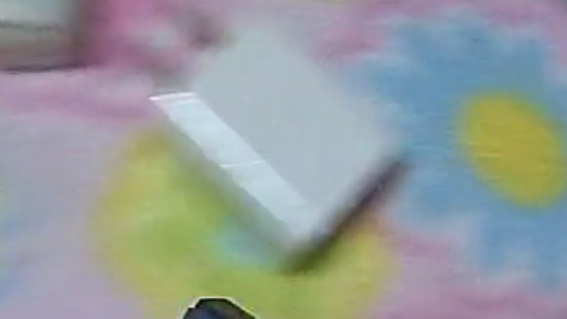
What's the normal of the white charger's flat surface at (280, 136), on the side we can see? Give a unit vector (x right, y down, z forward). (0.22, -0.37, -0.90)
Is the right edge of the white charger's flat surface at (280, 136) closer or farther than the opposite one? Farther
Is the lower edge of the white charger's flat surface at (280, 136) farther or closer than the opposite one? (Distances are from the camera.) Closer
